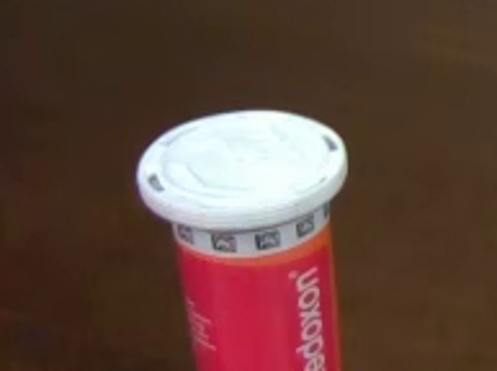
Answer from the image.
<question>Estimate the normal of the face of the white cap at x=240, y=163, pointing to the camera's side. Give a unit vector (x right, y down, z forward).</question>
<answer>x=-0.08, y=-0.79, z=-0.61</answer>
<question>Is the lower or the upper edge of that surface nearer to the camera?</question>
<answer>lower</answer>
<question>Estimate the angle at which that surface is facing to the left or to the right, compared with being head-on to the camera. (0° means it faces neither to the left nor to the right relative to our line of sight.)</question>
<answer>left by 8°</answer>
